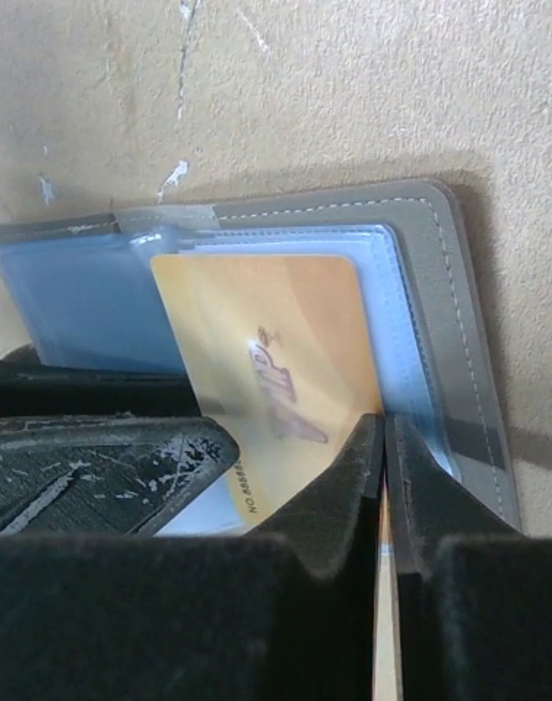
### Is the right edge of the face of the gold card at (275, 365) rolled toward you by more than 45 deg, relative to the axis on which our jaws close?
no

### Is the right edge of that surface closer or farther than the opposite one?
closer

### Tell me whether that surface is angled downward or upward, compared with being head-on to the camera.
downward

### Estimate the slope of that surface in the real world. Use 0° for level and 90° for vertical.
5 deg

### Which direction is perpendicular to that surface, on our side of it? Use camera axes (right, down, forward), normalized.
x=-0.52, y=0.48, z=-0.71

